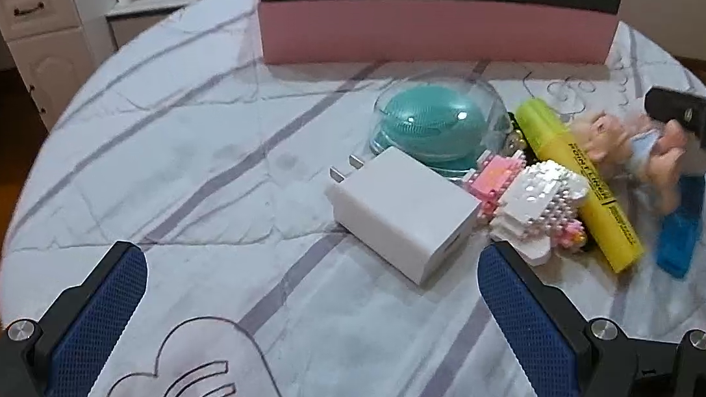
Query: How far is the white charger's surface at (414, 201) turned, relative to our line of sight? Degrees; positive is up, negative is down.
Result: 42
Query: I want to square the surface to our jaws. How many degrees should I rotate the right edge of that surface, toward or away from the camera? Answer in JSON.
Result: {"turn": "away", "degrees": 3}
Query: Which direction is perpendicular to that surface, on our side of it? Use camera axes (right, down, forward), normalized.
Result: x=0.04, y=-0.66, z=-0.75
